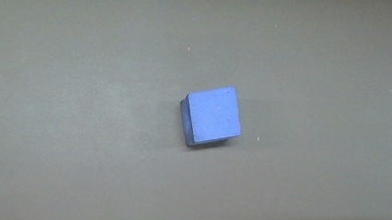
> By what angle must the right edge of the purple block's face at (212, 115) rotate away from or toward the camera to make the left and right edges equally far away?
turn it toward the camera by 10°
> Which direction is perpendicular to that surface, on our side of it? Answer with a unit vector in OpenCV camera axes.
[0.14, -0.01, -0.99]
